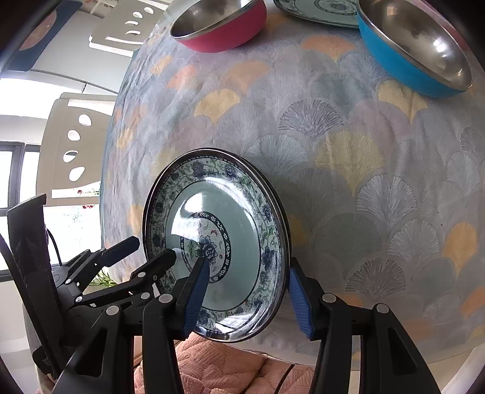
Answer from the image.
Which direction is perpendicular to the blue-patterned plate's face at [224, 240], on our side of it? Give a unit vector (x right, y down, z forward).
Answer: [-0.43, -0.01, -0.90]
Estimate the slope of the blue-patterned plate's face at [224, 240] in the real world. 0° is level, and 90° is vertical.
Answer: 1°.
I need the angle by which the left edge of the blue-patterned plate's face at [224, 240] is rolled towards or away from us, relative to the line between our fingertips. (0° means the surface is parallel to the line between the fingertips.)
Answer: Away by 25°.
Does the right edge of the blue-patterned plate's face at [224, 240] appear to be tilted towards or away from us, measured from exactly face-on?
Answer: Towards.
